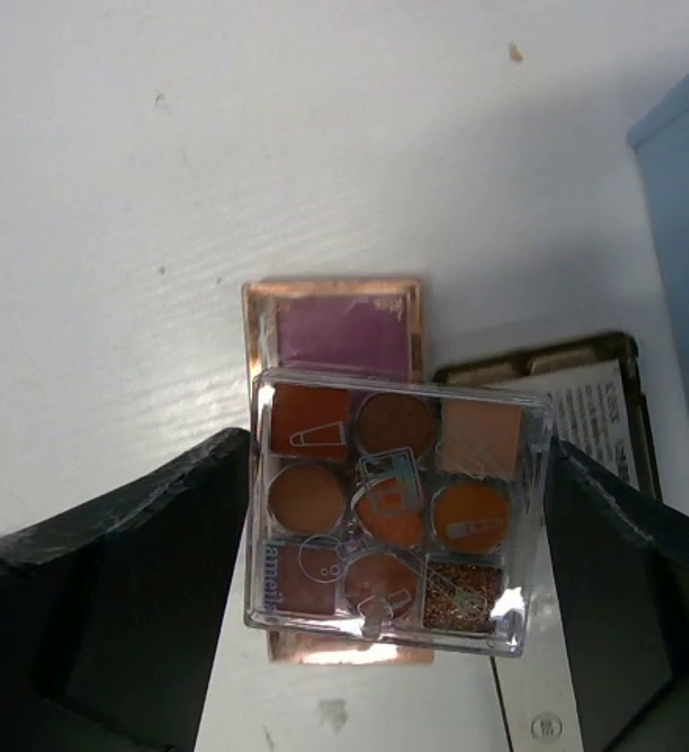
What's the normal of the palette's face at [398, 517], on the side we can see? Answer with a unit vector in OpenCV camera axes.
[-0.15, 0.02, -0.99]

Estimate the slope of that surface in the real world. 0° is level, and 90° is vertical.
7°.

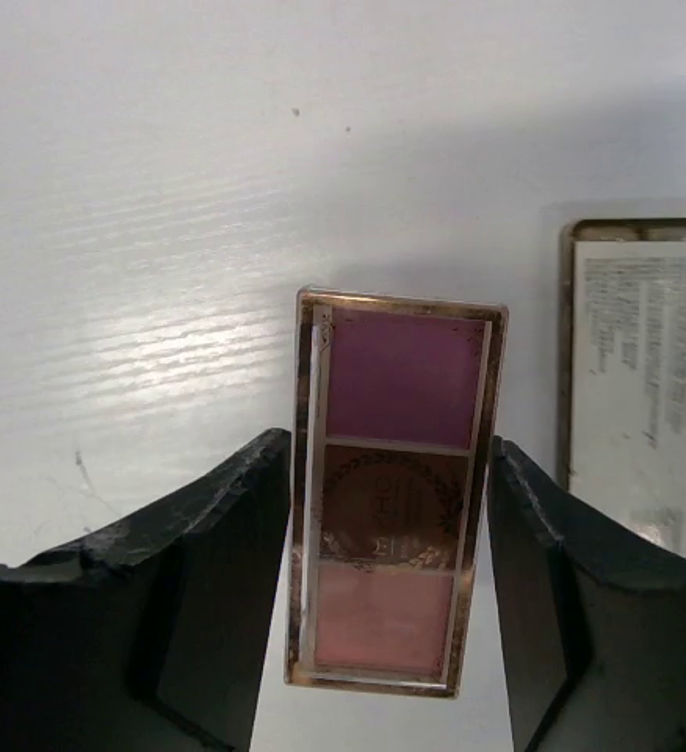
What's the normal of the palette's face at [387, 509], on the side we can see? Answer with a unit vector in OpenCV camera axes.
[-0.08, 0.24, -0.97]

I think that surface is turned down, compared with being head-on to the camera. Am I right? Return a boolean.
True

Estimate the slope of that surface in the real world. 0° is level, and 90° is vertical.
5°.

